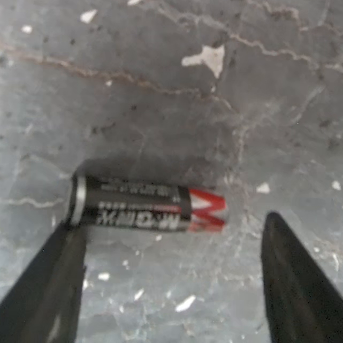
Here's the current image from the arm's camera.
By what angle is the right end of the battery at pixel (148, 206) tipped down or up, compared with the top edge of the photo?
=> Down by 7°
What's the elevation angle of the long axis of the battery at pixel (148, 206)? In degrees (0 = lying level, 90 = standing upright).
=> 2°
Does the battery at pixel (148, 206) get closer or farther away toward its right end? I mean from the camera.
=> Farther away
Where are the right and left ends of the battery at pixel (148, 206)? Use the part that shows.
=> (227, 215) and (69, 196)
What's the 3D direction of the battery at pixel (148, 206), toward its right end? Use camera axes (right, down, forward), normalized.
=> [0.93, 0.13, 0.35]
